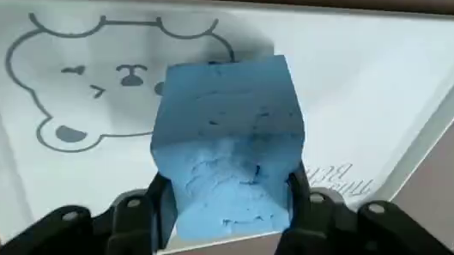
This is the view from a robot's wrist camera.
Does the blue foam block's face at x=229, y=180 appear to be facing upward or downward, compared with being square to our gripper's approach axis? Down.
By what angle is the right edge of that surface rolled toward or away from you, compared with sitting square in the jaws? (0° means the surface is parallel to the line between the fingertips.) 4° away.
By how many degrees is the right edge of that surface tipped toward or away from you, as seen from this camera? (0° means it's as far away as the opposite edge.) 0°.
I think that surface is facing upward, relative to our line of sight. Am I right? No.
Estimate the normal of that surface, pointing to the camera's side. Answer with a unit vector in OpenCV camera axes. x=-0.01, y=0.57, z=-0.82
